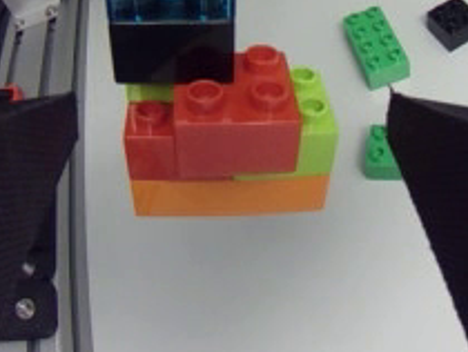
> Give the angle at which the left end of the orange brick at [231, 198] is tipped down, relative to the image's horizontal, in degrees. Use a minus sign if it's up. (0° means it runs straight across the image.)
1
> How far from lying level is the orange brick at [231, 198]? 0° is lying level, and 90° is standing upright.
13 deg
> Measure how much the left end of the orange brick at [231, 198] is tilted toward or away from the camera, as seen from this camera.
away from the camera by 5 deg
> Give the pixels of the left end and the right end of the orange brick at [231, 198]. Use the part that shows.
[132, 196] and [329, 194]
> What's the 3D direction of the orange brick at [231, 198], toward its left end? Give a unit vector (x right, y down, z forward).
[-1.00, 0.02, 0.08]
